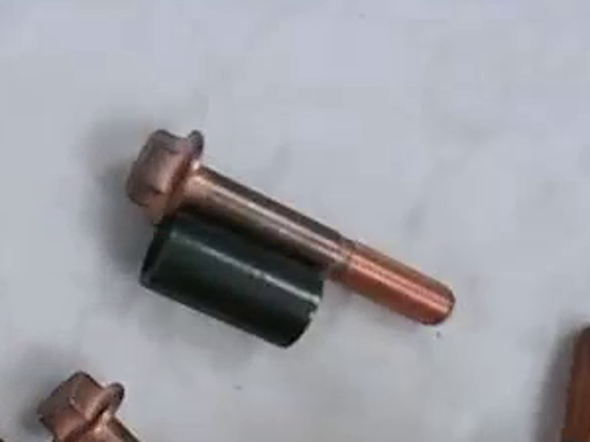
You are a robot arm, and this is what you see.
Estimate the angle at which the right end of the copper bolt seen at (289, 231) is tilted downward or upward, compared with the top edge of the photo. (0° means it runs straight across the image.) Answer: downward by 27°
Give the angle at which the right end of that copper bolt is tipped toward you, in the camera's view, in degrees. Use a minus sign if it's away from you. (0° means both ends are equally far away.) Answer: -21
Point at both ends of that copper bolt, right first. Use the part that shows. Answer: (450, 312) and (139, 155)
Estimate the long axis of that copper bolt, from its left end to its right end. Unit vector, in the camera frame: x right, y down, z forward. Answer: x=0.83, y=0.45, z=0.34
